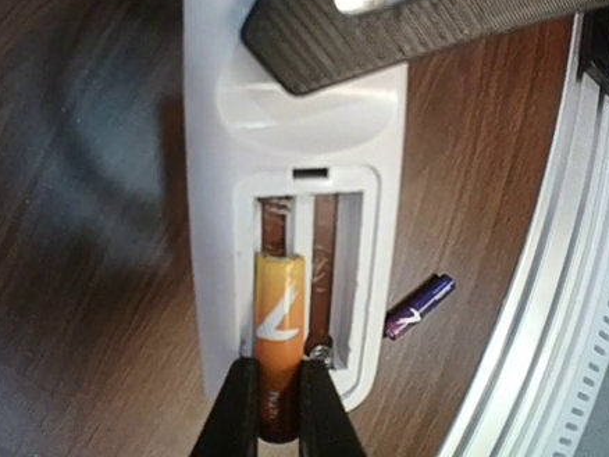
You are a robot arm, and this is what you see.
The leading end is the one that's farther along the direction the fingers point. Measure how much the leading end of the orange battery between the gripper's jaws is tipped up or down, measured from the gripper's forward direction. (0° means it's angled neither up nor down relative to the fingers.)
63° up

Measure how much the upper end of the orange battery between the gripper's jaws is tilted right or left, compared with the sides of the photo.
0°

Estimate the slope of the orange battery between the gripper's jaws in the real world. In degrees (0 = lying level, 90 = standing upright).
9°

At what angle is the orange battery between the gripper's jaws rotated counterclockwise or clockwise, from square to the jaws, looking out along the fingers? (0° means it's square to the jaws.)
1° counterclockwise

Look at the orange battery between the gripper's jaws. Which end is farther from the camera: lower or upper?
lower

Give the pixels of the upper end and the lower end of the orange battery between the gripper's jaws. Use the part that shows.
(279, 253) and (279, 442)

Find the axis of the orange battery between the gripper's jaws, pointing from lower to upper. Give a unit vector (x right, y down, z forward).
(0.00, -0.99, -0.14)

